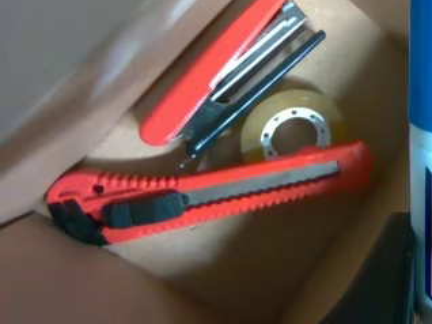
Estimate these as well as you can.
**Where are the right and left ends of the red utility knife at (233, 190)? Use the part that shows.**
(372, 162) and (47, 227)

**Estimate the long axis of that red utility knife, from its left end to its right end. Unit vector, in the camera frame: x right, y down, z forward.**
x=0.97, y=-0.16, z=-0.19

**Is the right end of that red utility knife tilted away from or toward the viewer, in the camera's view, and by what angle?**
Toward by 11 degrees

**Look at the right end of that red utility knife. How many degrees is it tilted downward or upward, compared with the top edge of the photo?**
Up by 11 degrees

